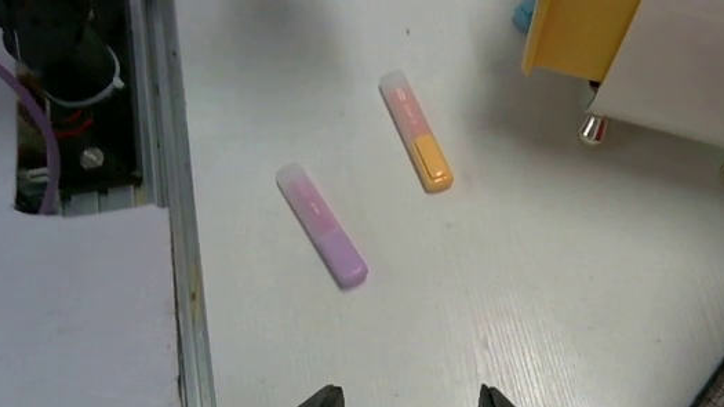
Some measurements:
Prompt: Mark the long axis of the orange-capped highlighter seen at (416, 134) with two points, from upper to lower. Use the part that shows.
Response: (388, 73) and (443, 190)

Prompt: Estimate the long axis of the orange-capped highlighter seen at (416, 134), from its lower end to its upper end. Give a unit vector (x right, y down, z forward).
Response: x=-0.32, y=-0.78, z=0.53

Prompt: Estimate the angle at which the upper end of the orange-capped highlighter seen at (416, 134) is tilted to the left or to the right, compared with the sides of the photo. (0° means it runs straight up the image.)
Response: 25° left

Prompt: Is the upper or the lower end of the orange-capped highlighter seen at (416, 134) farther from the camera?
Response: upper

